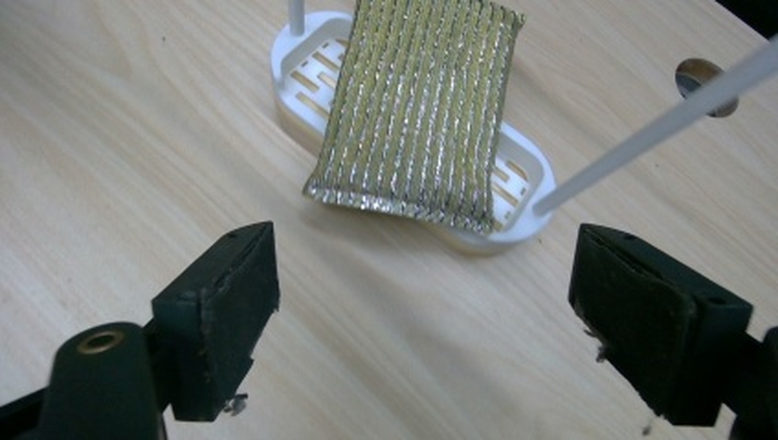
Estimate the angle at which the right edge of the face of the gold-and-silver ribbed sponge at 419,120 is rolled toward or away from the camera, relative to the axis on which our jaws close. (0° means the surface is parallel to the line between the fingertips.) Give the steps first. Normal (right, down, forward): (0.10, -0.19, -0.98)
Line between the fingertips: (1.00, 0.01, 0.01)
Result: 5° away
